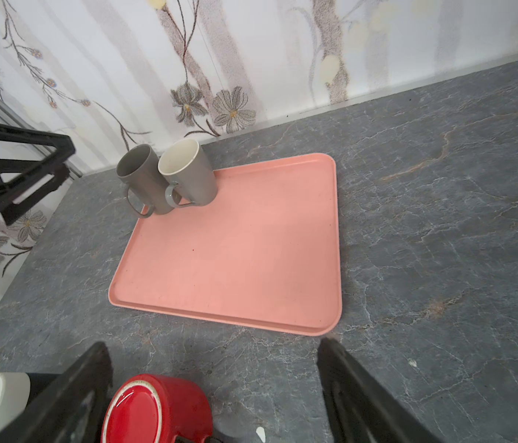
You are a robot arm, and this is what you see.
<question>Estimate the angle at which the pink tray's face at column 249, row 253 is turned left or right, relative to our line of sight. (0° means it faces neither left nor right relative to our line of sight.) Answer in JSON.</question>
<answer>{"direction": "left", "degrees": 21}</answer>
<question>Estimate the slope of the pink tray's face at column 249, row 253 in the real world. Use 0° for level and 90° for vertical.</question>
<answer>0 degrees</answer>
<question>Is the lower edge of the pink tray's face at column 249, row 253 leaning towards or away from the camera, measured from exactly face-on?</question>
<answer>Towards</answer>
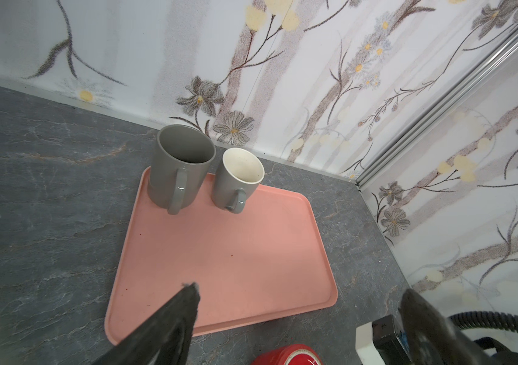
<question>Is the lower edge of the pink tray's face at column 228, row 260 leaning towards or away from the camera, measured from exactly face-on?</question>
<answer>Towards</answer>
